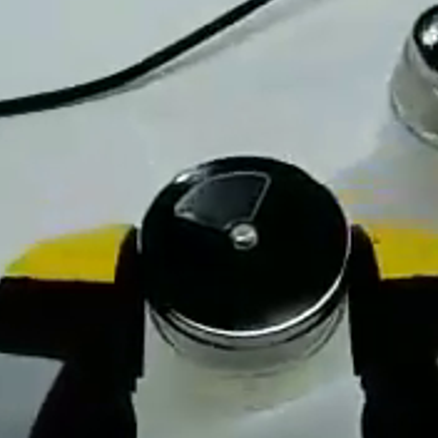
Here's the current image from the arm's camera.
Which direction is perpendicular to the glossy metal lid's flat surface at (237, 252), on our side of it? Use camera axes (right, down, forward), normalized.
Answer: (-0.09, -0.39, -0.92)
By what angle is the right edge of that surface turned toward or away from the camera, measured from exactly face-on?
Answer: 4 degrees toward
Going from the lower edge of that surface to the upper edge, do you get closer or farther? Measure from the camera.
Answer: Farther
